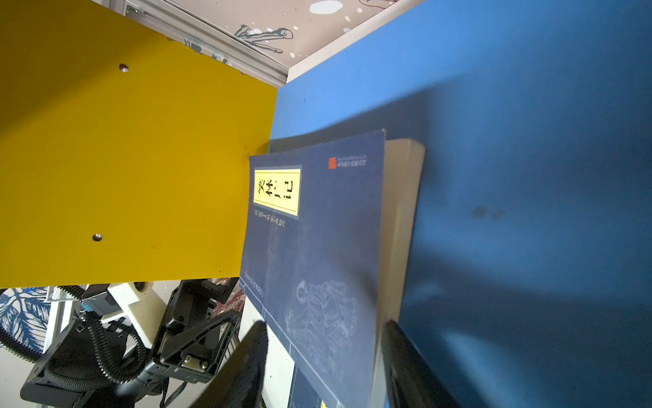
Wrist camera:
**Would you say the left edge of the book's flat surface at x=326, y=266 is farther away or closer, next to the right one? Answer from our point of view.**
farther away

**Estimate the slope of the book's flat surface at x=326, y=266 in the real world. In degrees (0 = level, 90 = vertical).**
4°

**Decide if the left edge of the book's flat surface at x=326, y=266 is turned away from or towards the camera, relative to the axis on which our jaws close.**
away

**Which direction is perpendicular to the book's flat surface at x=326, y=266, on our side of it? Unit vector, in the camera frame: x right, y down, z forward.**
(-0.82, -0.05, -0.58)

